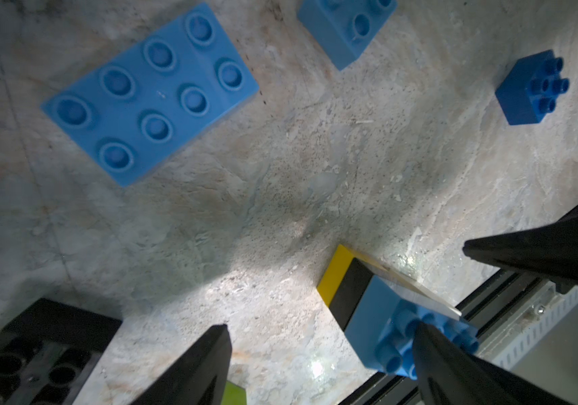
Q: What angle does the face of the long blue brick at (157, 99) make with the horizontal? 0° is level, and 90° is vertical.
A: 1°
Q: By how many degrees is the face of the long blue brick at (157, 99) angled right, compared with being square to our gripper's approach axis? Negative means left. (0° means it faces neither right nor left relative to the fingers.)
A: 20
